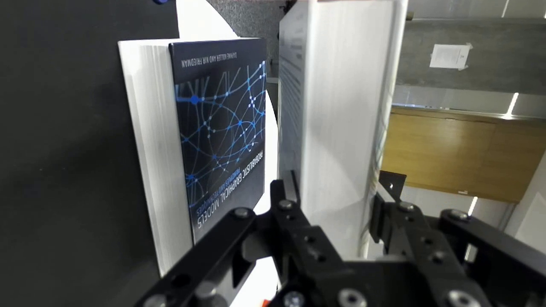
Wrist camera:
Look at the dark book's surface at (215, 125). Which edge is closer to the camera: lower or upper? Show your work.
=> Normal (right, down, forward): (0.95, 0.15, -0.28)
Result: the upper edge
